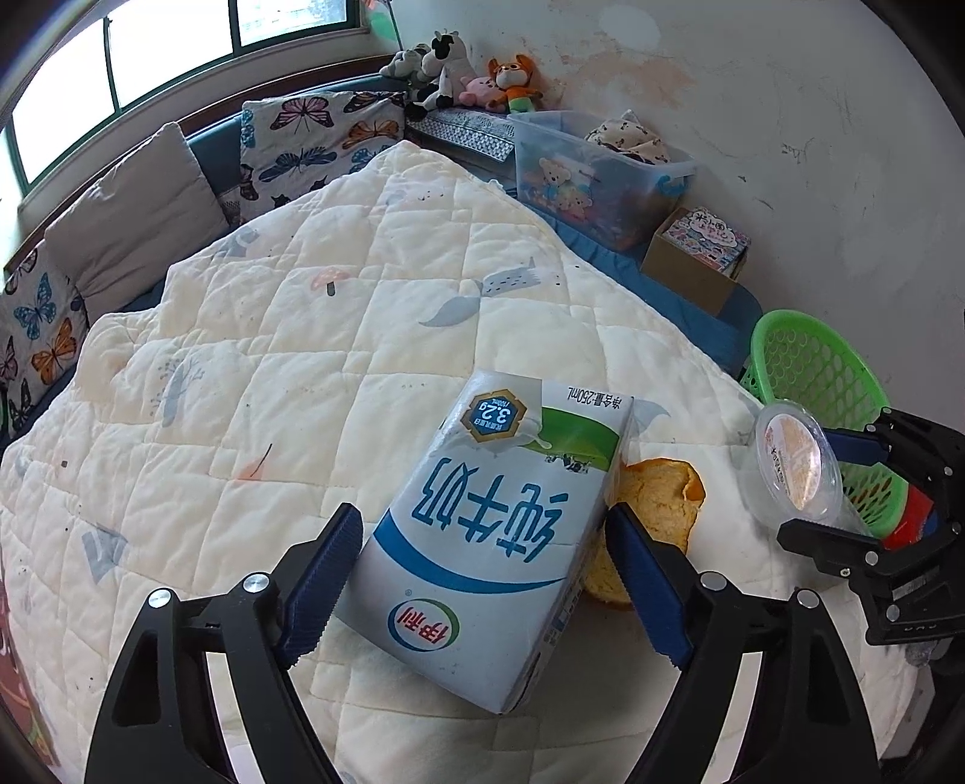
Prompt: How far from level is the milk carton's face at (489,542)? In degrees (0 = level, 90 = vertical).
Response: 18 degrees

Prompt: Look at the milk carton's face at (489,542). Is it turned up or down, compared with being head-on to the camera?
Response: up

